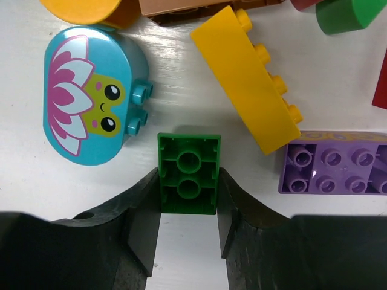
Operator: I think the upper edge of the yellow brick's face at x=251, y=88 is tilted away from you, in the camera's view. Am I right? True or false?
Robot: false
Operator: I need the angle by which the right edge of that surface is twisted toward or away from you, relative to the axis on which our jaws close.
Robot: toward by 5°
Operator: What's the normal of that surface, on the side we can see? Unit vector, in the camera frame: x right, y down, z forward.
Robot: (-0.11, 0.40, -0.91)
